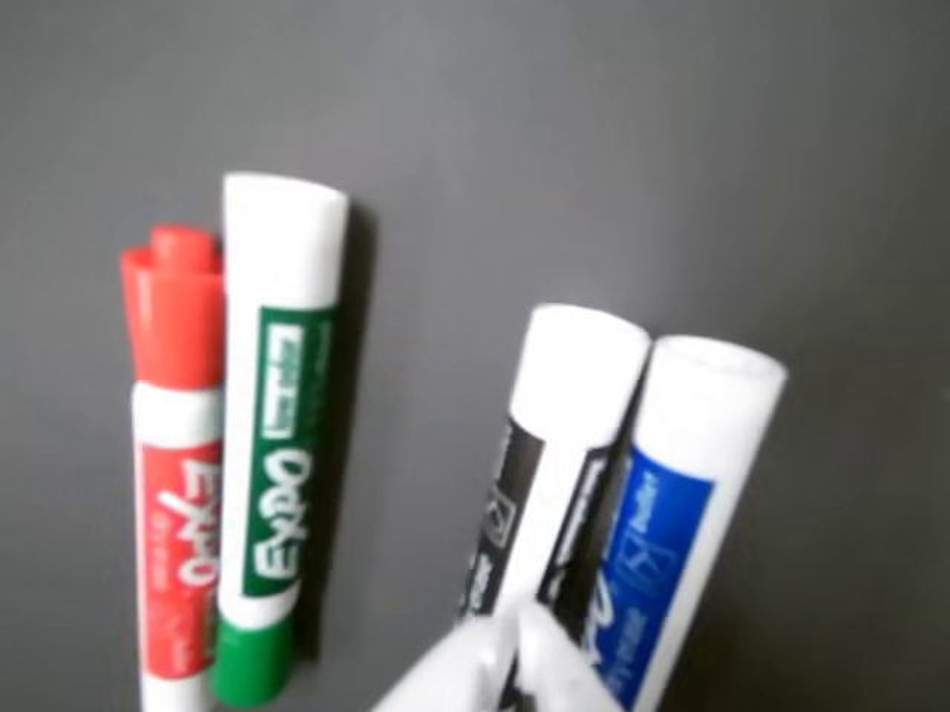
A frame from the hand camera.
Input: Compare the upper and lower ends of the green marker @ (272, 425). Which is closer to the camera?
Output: Upper
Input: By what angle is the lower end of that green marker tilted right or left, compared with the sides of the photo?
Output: 4° left
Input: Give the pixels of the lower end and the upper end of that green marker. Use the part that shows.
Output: (252, 705) and (289, 178)
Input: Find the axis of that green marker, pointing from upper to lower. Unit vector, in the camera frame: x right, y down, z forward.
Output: (-0.20, 0.92, 0.34)
